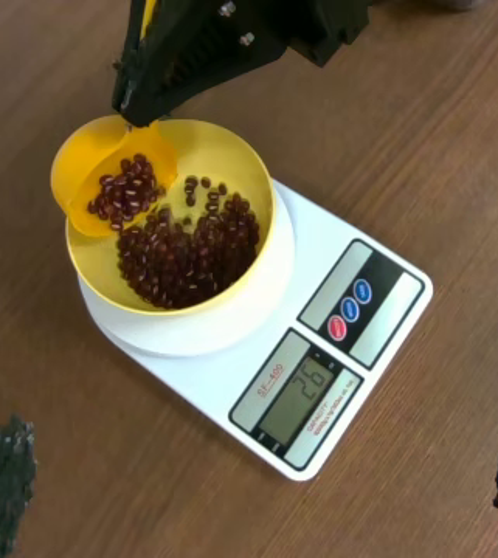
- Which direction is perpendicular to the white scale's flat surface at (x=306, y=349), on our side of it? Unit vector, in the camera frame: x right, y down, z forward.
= [-0.05, -0.27, -0.96]
